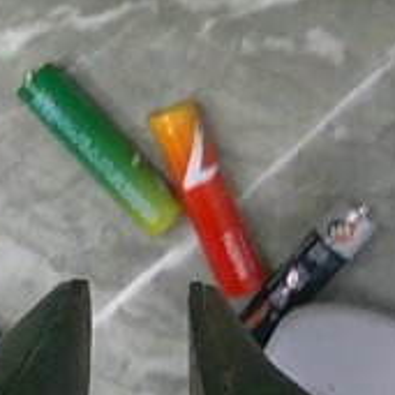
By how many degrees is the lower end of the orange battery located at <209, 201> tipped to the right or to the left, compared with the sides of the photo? Right by 22 degrees.
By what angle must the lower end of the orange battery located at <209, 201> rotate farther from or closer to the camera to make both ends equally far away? Turn it closer to the camera by 9 degrees.
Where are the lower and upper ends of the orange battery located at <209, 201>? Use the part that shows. <246, 295> and <171, 107>
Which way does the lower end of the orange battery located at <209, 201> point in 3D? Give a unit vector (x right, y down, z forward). [0.37, 0.92, 0.15]
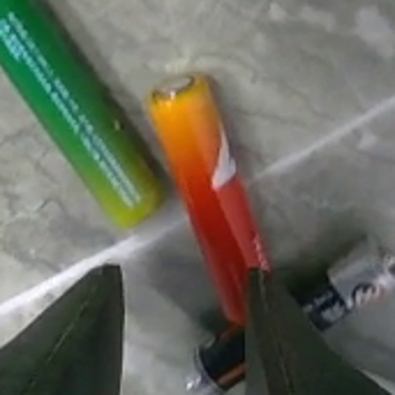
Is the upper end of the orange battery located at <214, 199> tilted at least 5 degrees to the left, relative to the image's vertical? Yes.
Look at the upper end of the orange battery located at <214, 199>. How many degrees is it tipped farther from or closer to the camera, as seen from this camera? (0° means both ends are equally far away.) Closer by 27 degrees.
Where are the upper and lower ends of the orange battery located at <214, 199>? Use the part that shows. <176, 78> and <251, 321>
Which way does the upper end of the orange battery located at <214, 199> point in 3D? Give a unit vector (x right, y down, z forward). [-0.27, -0.86, -0.44]
